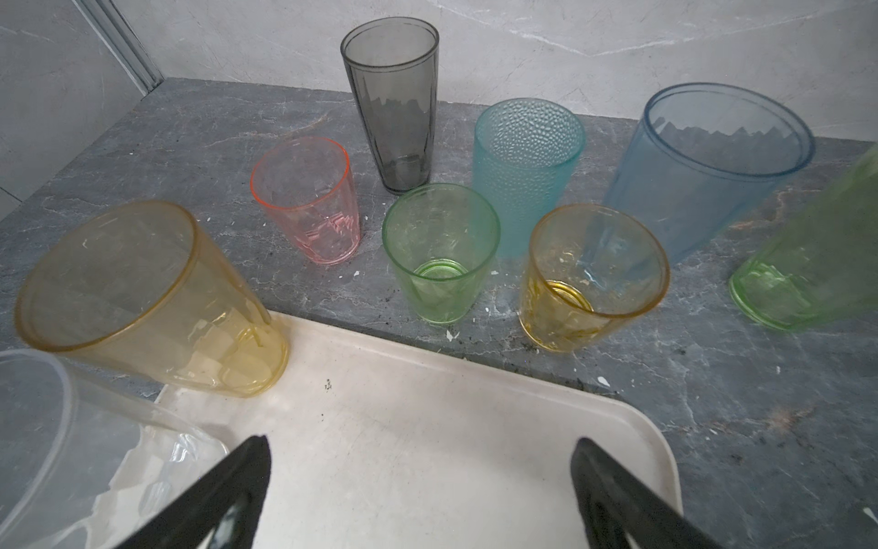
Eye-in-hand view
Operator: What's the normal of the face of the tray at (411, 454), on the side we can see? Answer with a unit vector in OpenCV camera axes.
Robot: [-0.02, -0.53, -0.85]
